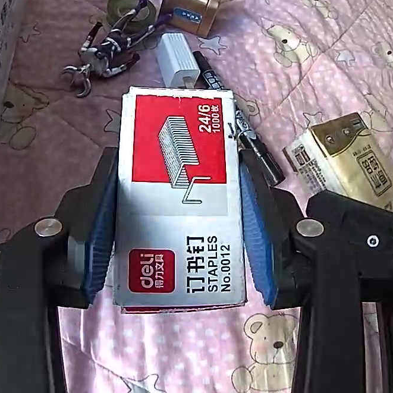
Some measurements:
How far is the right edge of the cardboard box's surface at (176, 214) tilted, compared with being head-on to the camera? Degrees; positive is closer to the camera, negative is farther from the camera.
-4
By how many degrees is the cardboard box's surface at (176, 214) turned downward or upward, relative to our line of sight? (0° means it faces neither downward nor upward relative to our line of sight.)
Upward by 6 deg.
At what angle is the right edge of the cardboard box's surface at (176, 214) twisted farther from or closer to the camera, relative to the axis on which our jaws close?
Farther from the camera by 3 deg.
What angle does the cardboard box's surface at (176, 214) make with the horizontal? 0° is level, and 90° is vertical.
16 deg.
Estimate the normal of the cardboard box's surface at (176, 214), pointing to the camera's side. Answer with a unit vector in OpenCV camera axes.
[0.11, -0.16, -0.98]
